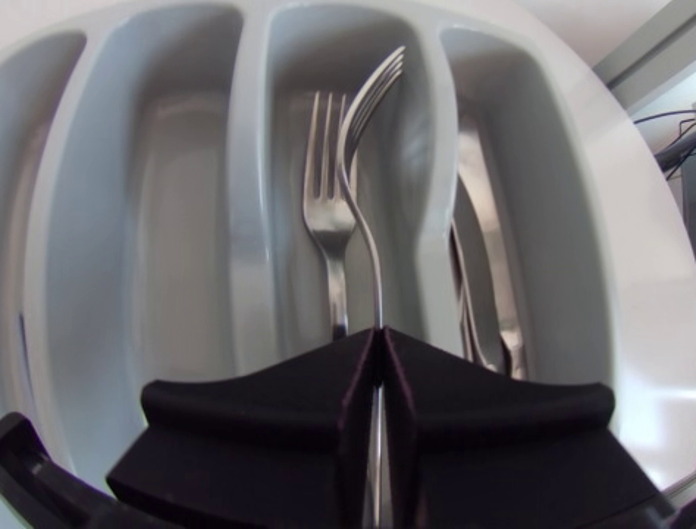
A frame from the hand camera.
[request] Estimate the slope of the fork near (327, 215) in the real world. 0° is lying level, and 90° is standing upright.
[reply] 2 deg
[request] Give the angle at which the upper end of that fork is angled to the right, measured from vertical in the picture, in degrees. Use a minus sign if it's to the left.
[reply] -6
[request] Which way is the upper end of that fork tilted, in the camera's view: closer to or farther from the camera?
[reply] farther from the camera
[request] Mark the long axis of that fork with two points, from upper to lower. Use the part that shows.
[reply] (317, 91) and (343, 338)
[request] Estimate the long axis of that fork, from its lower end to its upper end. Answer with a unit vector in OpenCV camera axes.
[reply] x=-0.13, y=-0.98, z=0.15
